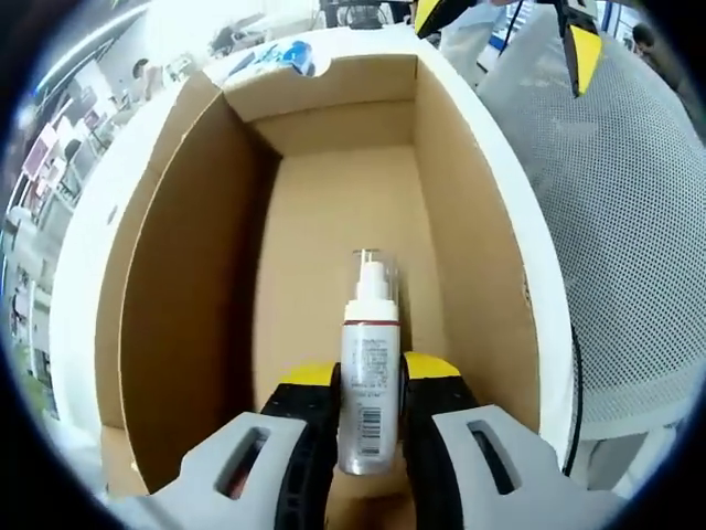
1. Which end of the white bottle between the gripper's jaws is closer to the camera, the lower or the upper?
lower
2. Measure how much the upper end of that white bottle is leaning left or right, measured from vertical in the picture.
right by 3 deg
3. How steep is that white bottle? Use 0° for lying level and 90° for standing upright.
12 deg
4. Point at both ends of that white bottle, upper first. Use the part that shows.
(376, 250) and (364, 474)
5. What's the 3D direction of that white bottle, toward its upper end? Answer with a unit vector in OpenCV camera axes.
[0.08, -0.84, 0.54]
